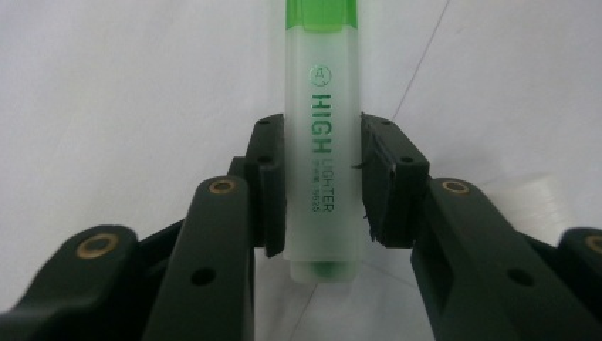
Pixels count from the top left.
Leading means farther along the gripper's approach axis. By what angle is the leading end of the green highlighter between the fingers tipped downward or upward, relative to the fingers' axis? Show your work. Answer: Ends: upper <326, 0>; lower <315, 281>
Axis, lower to upper (right, down, forward): (0.04, -1.00, 0.04)
Fingers: (0.00, -0.30, 0.95)
Result: Up by 70 deg
